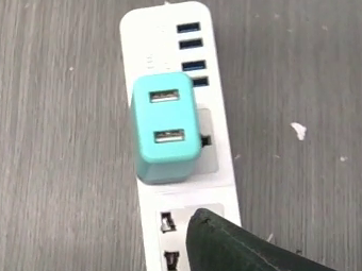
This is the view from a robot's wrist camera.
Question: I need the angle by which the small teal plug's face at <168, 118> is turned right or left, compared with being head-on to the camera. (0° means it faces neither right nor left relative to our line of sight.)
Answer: 5° right

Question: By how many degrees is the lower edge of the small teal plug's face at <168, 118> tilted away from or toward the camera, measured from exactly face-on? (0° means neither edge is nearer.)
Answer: 18° toward

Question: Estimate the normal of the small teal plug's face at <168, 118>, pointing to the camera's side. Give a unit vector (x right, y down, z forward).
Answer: (0.10, -0.28, -0.96)

